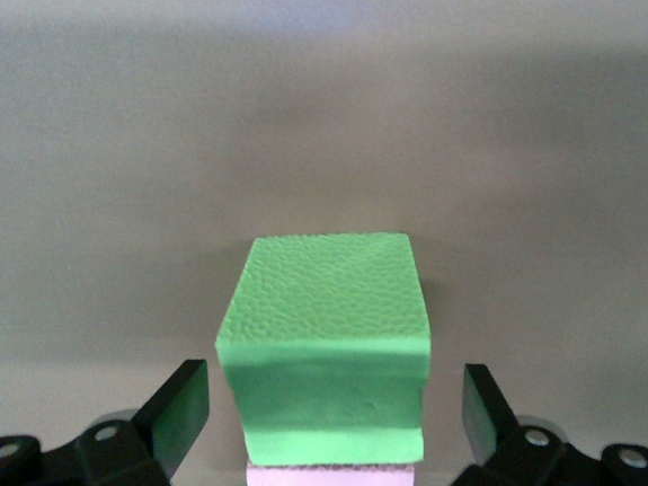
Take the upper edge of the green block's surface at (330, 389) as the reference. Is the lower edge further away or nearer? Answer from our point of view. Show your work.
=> Normal (right, down, forward): [-0.06, 0.52, -0.85]
Result: Further away
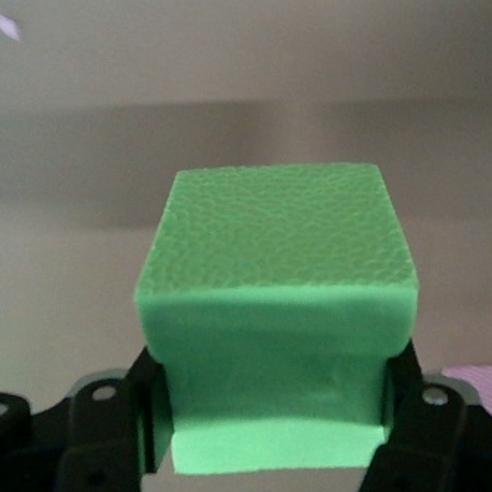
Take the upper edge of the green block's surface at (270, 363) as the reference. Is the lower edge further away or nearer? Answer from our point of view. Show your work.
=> Normal (right, down, forward): [-0.06, 0.54, -0.84]
Result: Further away
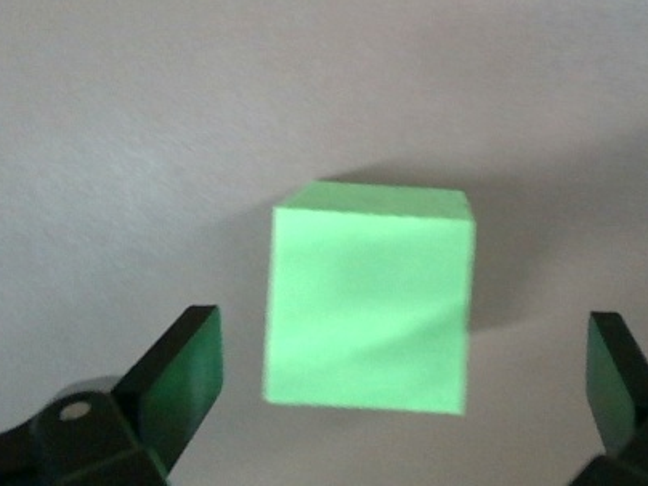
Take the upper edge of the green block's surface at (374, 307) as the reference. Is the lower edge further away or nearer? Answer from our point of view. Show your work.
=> Normal (right, down, forward): [-0.14, 0.21, -0.97]
Result: Further away
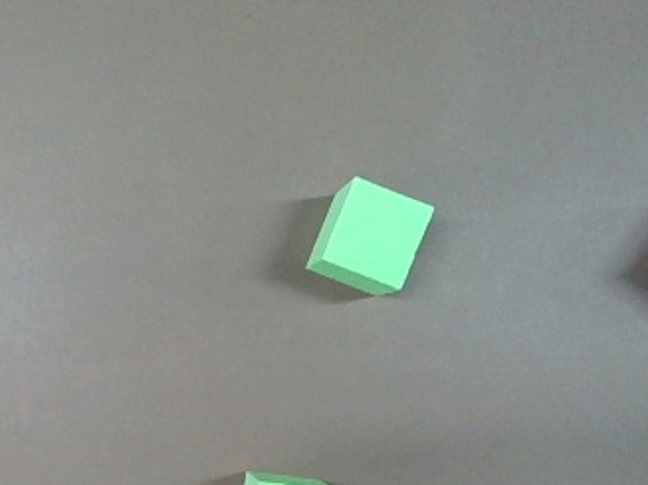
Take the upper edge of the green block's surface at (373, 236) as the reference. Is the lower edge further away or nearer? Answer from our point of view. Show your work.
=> Normal (right, down, forward): [0.22, -0.14, -0.96]
Result: Nearer
